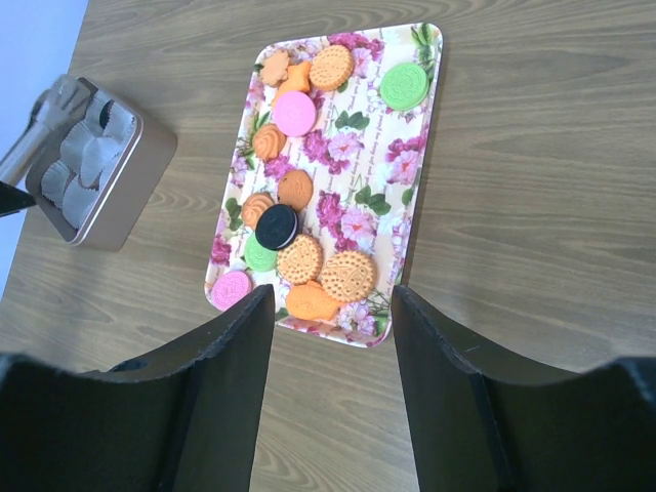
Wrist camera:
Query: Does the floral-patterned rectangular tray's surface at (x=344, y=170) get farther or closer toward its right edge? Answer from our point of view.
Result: Closer
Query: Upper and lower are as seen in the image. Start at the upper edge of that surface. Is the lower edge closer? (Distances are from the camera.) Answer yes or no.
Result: Yes
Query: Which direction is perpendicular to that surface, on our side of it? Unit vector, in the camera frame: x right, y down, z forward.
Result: [-0.47, -0.17, -0.87]
